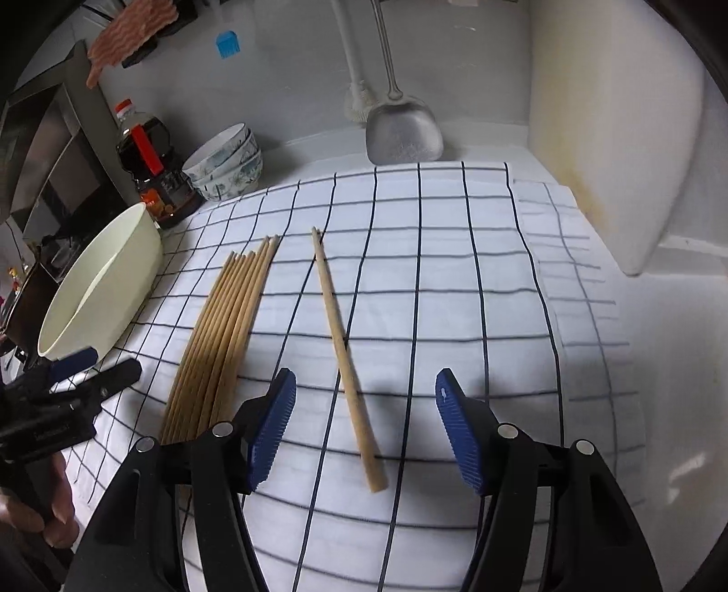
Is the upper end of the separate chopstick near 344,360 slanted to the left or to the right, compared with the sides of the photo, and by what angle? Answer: 14° left
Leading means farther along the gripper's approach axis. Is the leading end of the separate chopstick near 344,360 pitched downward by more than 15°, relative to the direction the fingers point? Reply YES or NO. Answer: NO
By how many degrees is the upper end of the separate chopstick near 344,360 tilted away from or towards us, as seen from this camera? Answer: 35° away
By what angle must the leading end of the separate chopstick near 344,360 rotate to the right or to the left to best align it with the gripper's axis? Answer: turn it 18° right
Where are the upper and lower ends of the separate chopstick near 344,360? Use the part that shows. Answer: 314,228 and 379,491
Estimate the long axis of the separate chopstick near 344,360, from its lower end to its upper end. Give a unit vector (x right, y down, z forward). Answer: [-0.25, -0.74, 0.63]
